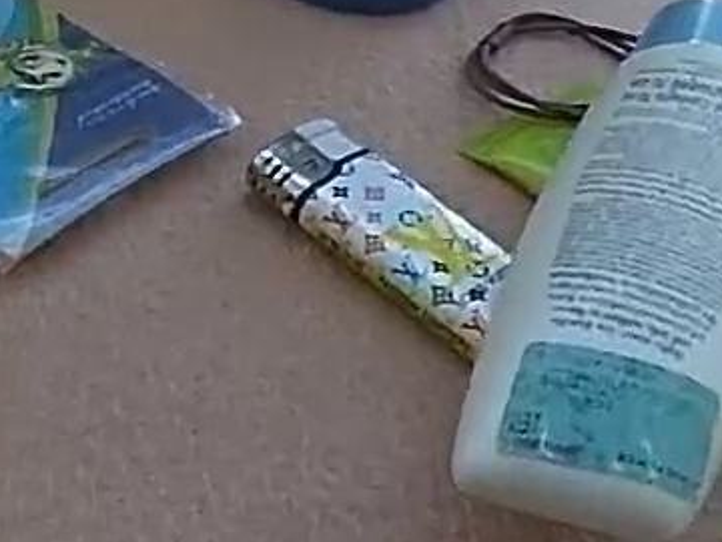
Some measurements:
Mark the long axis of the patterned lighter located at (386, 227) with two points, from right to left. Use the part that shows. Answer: (500, 320) and (271, 137)
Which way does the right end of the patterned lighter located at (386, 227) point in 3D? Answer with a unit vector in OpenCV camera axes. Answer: x=0.68, y=0.57, z=-0.45
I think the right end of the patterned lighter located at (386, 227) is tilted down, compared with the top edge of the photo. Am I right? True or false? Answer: true
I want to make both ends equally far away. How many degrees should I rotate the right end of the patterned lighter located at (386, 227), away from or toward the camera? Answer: turn it away from the camera by 28°
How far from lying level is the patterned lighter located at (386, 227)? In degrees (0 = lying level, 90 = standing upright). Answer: 0°
